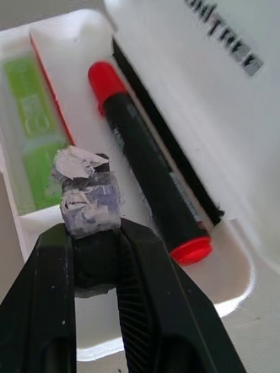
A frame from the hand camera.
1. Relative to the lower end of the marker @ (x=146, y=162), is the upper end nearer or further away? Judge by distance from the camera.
Further away
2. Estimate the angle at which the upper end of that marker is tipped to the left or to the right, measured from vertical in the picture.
To the left by 26 deg
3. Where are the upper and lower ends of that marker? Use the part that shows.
(x=97, y=62) and (x=195, y=262)
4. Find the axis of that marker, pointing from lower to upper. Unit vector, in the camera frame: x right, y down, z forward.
(-0.37, -0.81, 0.45)
